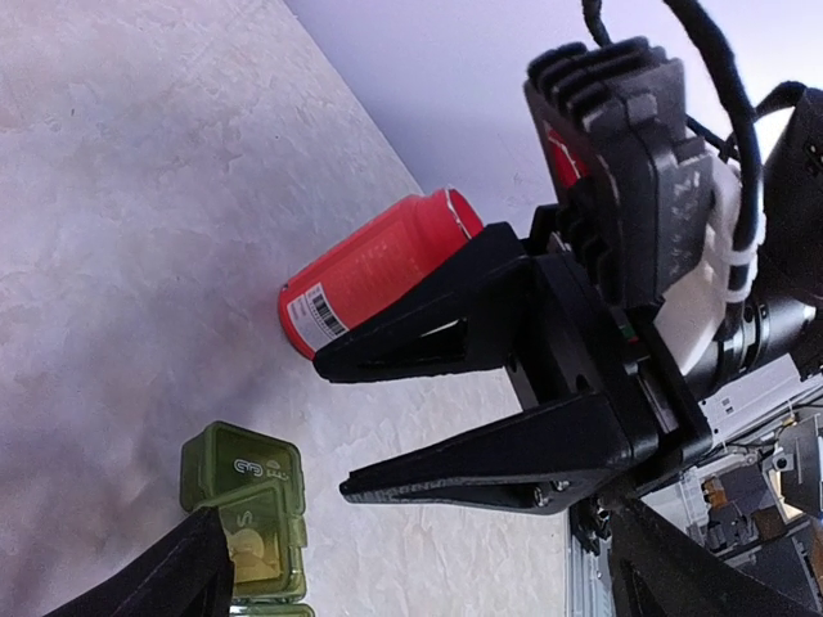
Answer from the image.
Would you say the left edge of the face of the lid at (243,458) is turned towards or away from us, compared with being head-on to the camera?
towards us

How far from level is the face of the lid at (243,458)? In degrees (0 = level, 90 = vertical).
4°

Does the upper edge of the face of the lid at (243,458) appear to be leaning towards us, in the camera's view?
no

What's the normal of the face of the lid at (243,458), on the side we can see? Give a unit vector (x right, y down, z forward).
x=0.75, y=-0.46, z=-0.47

